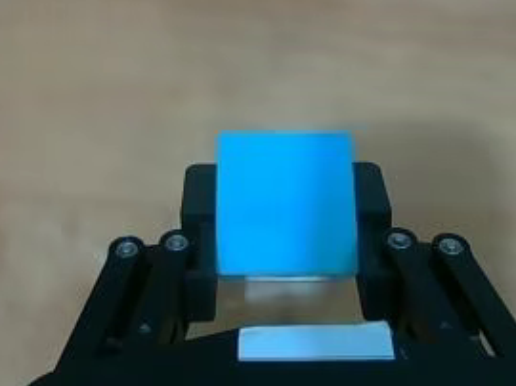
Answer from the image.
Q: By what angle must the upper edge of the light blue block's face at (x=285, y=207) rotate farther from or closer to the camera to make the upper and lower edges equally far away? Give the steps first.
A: Normal (right, down, forward): [0.01, -0.22, -0.98]
Result: Turn it closer to the camera by 12 deg
